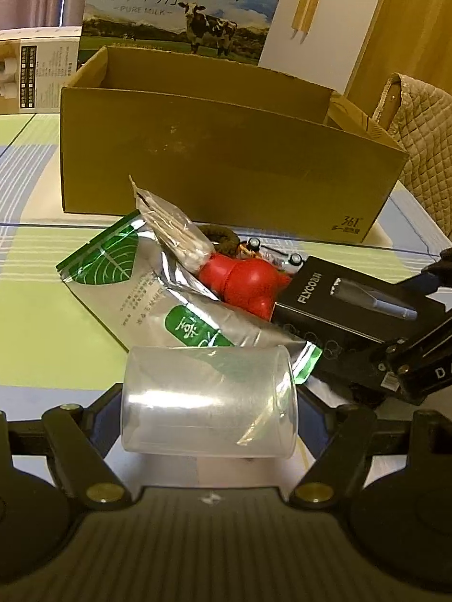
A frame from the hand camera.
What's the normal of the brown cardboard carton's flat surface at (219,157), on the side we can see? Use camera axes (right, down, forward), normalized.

[0.12, 0.78, -0.62]

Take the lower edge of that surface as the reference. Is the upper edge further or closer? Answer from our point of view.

closer

